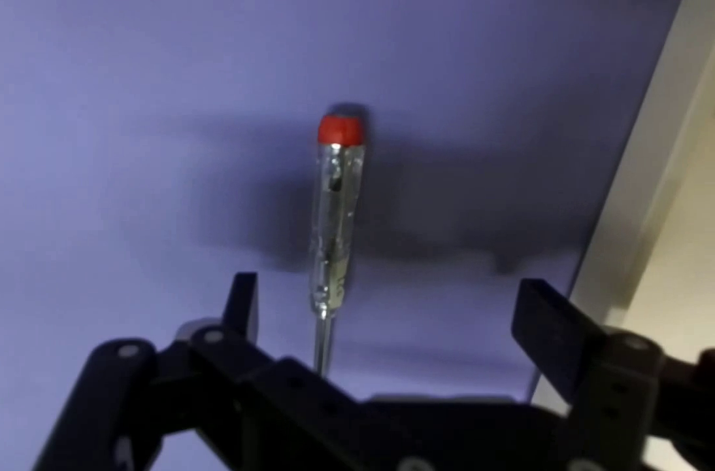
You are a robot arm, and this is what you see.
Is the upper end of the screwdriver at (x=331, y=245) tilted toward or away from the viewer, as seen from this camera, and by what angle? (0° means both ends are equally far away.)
Toward by 31°.

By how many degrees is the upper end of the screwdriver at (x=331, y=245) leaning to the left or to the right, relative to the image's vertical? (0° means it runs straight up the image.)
Right by 5°.

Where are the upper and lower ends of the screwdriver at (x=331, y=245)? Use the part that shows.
(x=343, y=116) and (x=318, y=375)

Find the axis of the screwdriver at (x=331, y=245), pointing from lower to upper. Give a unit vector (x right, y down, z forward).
x=0.11, y=-0.88, z=-0.46

